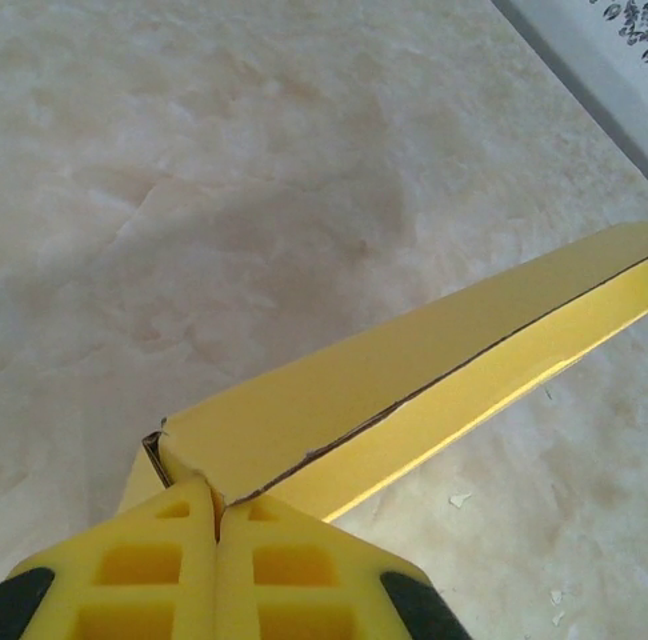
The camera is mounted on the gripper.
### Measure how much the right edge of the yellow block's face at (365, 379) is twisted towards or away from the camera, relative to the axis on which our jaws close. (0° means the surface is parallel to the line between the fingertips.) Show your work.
Normal (right, down, forward): [0.02, -0.91, -0.42]
Line between the fingertips: [0.98, 0.01, 0.20]
Result: towards by 4°

